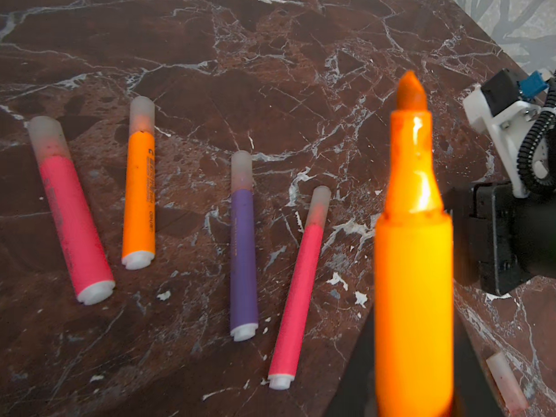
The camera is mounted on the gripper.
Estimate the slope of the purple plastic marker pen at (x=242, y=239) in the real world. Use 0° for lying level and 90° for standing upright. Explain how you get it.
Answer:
Ends: upper (x=241, y=150); lower (x=243, y=340)
Axis, lower to upper (right, down, forward): x=-0.10, y=-0.87, z=0.47
Up: x=0.07, y=-0.48, z=-0.87
Result: 0 degrees
